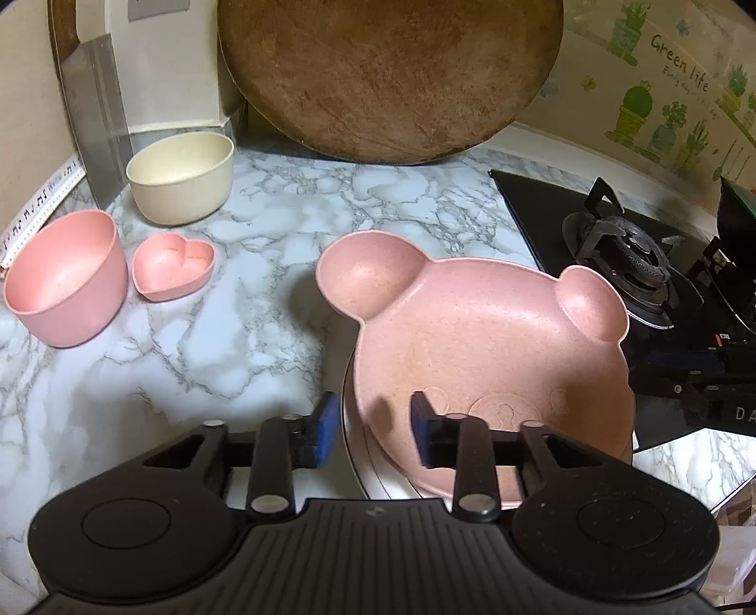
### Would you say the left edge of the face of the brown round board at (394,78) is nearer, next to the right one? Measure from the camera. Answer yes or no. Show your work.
Normal (right, down, forward): [0.16, 0.80, -0.58]
Result: Yes

